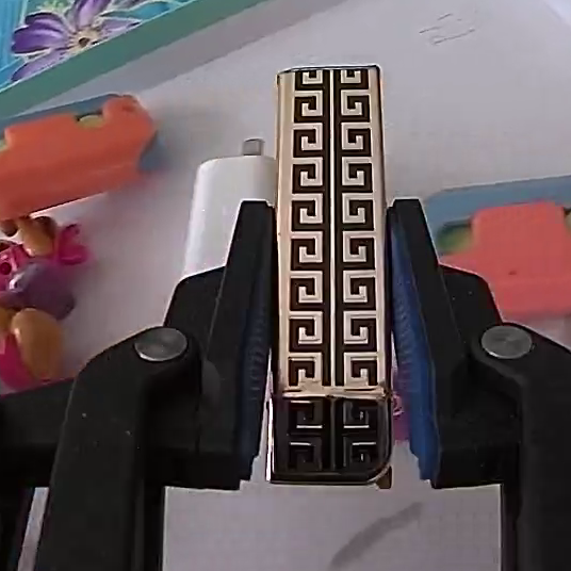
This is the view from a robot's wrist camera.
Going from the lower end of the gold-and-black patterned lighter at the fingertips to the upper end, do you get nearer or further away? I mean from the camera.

Further away.

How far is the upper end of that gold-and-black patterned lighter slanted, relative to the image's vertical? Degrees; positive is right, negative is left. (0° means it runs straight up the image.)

-1

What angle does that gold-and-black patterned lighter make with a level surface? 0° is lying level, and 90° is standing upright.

7 deg.

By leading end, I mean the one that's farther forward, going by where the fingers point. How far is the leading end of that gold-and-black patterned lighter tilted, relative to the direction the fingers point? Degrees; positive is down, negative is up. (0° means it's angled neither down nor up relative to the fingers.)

-41

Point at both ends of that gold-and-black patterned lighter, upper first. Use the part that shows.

326,67 and 337,483

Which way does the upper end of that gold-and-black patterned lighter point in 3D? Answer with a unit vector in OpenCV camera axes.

(0.00, -0.97, 0.24)

